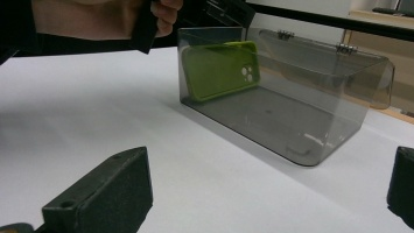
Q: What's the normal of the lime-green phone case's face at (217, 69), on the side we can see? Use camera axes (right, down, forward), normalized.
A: (-0.76, 0.28, -0.59)
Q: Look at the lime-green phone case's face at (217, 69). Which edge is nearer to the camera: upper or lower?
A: upper
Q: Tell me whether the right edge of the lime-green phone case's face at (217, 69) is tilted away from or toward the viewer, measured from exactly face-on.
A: toward
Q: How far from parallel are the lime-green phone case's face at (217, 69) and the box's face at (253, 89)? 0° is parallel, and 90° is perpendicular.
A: 1 deg
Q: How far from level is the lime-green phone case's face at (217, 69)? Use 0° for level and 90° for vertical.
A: 89 deg
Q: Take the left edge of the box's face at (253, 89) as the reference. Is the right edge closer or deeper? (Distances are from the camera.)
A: closer
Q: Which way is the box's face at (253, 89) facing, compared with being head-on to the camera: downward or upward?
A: down
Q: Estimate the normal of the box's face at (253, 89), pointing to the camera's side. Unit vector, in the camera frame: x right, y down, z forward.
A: (-0.74, 0.28, -0.61)
